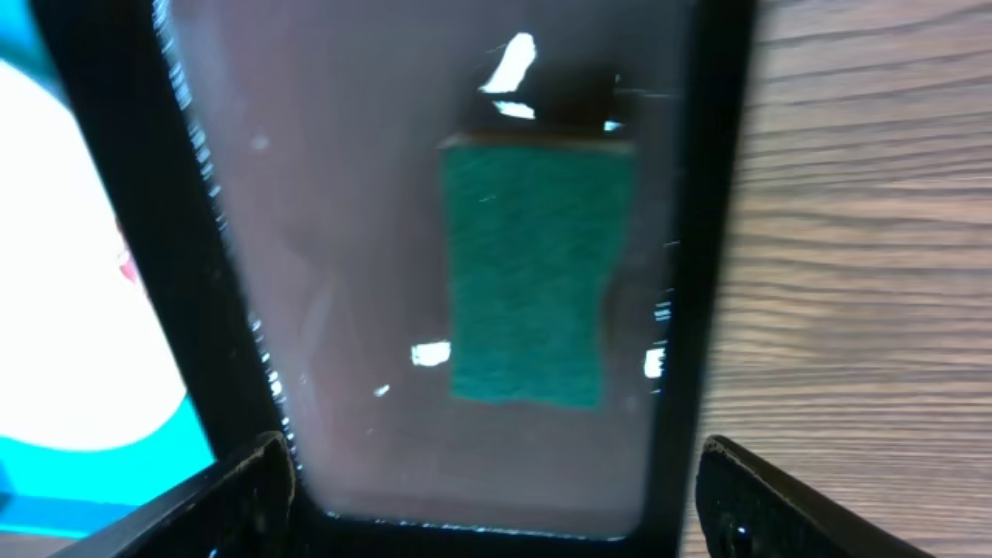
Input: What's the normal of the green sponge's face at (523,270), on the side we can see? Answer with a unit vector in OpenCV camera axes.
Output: (-0.14, 0.45, -0.88)
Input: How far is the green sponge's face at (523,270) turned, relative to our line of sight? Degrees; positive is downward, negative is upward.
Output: 26
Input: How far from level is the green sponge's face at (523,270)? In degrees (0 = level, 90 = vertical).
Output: 1 degree.
